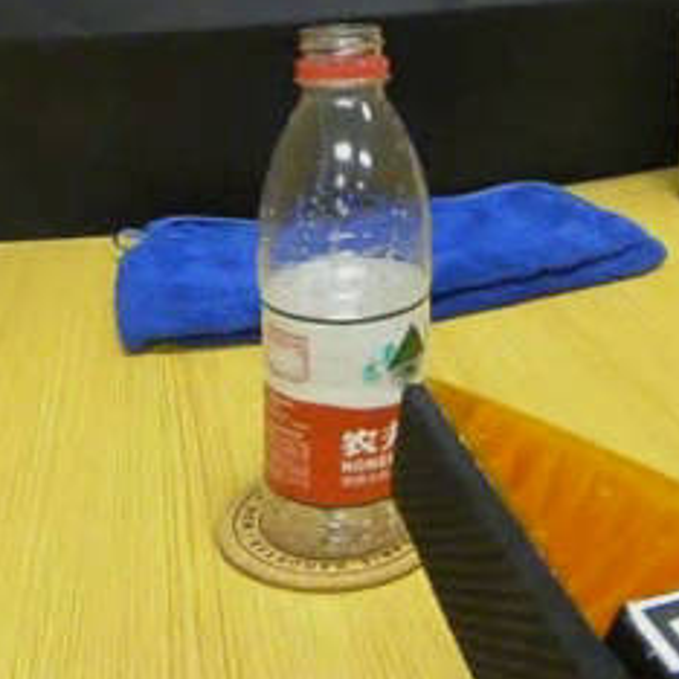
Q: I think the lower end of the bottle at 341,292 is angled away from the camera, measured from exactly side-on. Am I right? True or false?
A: true
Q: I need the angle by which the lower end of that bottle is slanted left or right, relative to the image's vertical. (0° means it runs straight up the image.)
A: 4 degrees left
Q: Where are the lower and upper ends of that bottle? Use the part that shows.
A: 315,558 and 352,24
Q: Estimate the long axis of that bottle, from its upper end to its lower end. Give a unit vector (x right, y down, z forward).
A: (-0.05, 0.94, 0.33)
